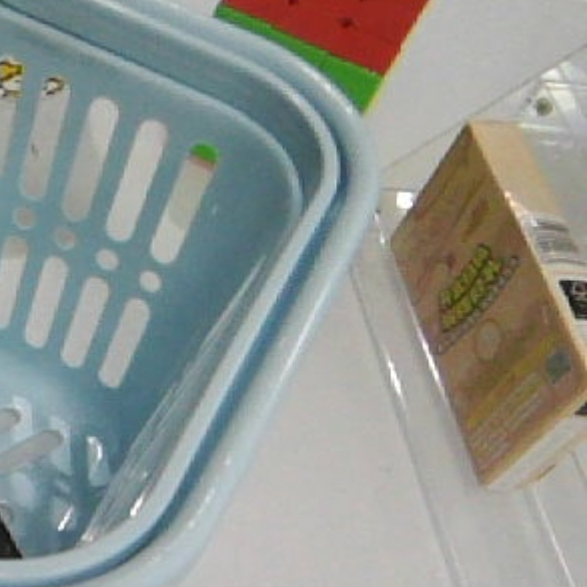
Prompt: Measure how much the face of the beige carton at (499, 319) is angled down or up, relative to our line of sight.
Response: 7 degrees up

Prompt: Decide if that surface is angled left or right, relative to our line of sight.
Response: left

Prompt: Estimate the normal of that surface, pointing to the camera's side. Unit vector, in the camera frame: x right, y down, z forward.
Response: [-0.90, -0.07, -0.42]

